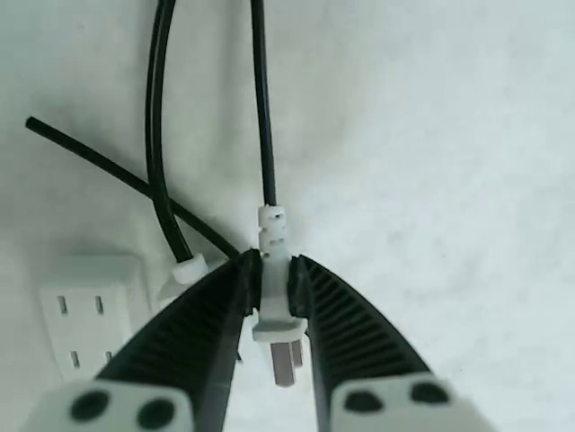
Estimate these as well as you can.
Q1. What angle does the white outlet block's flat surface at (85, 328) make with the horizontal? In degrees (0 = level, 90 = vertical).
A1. 6°

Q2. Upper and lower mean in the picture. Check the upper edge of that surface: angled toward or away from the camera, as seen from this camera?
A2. toward

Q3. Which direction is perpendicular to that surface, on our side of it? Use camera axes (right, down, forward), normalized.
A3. [0.01, 0.28, -0.96]

